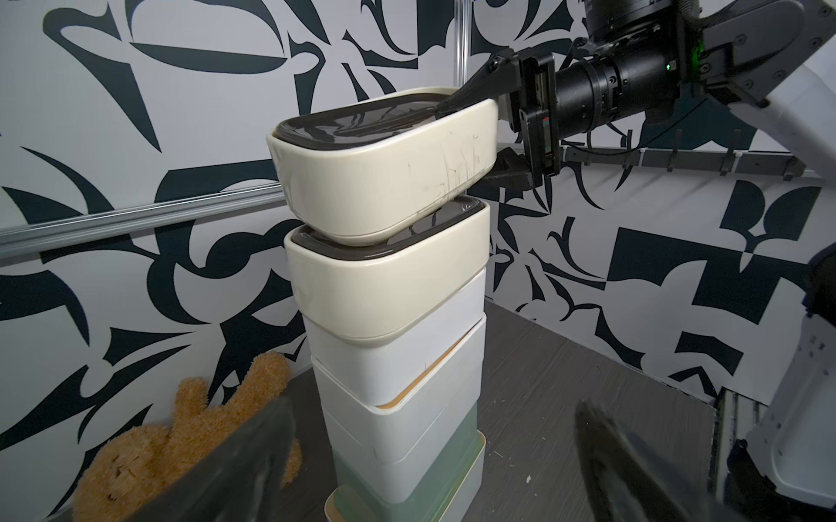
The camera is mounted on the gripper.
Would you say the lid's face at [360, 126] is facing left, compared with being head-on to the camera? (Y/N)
Y

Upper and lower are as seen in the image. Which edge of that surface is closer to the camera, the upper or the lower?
The lower edge

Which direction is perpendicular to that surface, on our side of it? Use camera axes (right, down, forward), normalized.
(-0.09, -0.78, -0.62)

